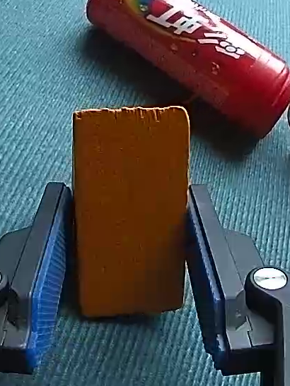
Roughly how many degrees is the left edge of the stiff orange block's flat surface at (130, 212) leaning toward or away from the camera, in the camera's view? Toward by 7 degrees.
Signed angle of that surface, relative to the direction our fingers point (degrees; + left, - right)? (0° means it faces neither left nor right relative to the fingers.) -5
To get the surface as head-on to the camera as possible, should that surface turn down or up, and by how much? Turn it up by 19 degrees.
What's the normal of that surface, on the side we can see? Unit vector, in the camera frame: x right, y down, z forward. (0.15, 0.29, -0.95)
